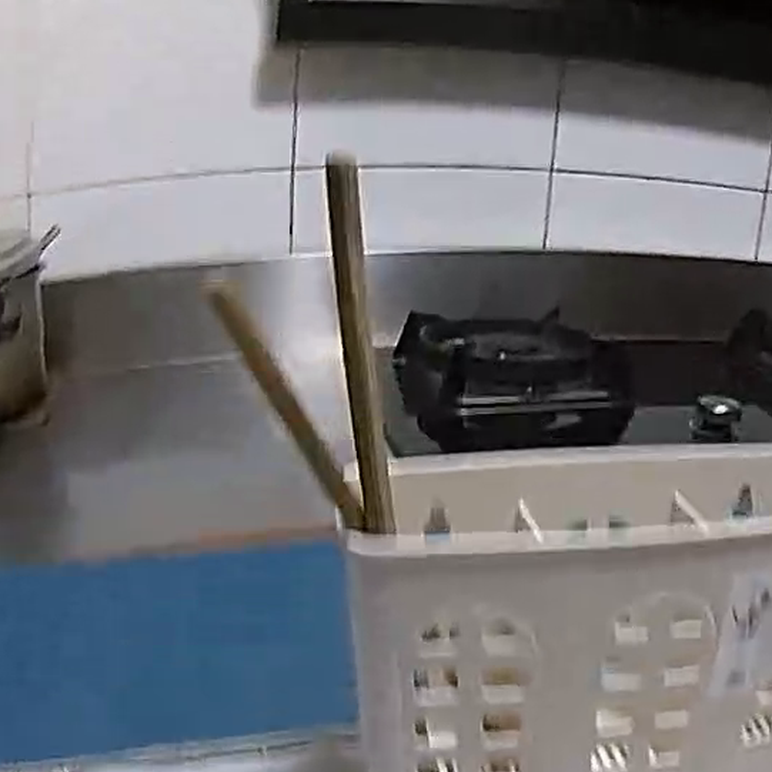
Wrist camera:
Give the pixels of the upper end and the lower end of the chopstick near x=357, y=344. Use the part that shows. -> x=338, y=155 and x=382, y=533
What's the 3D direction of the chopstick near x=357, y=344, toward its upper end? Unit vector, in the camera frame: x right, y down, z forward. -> x=-0.12, y=-0.94, z=-0.32
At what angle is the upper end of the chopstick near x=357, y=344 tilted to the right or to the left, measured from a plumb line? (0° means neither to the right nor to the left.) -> To the left by 6°.
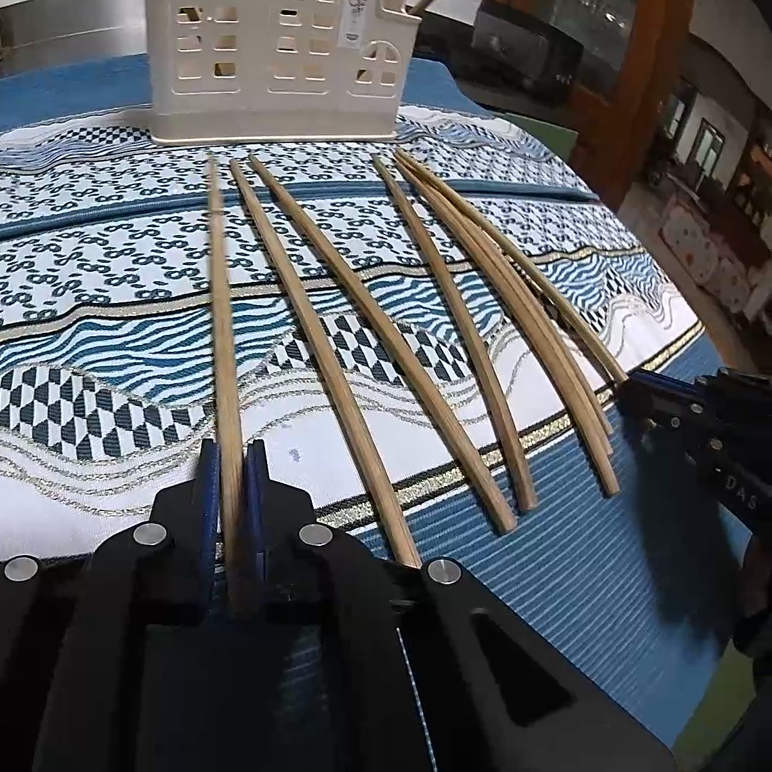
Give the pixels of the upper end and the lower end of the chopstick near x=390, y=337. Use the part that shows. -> x=248, y=157 and x=508, y=531
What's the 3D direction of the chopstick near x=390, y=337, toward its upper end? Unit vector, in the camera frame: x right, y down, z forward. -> x=-0.52, y=-0.80, z=0.30
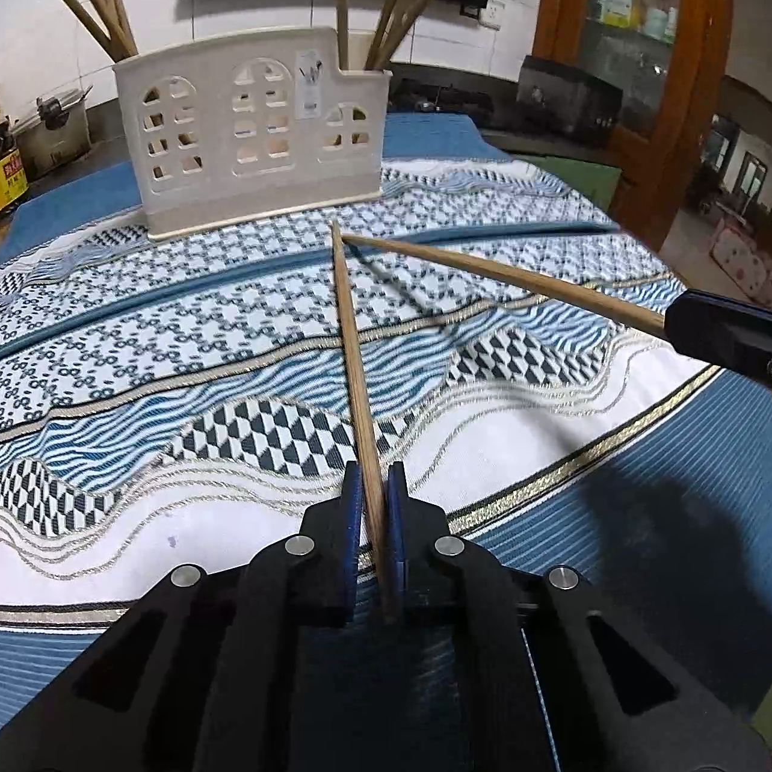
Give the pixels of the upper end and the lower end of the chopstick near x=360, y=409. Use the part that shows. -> x=334, y=220 and x=389, y=596
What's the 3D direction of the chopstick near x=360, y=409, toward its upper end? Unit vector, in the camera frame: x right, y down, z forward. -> x=-0.16, y=-0.80, z=0.58
